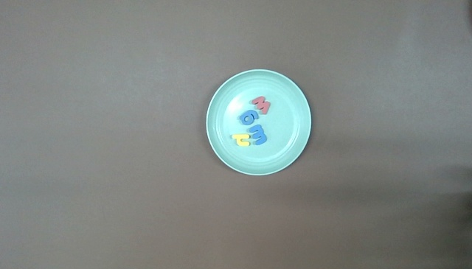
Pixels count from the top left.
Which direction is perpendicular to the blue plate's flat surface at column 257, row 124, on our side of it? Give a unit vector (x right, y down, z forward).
x=-0.06, y=0.09, z=-0.99

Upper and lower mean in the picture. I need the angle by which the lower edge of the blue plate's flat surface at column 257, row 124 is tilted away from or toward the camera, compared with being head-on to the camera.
Away from the camera by 3°.

